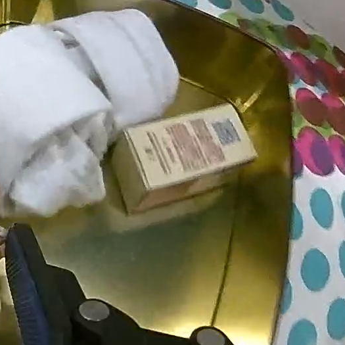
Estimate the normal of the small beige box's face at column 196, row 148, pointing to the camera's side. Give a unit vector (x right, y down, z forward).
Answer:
[0.37, -0.40, -0.84]
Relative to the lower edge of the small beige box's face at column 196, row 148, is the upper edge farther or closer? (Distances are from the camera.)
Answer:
farther
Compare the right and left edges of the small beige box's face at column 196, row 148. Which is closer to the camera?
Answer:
left
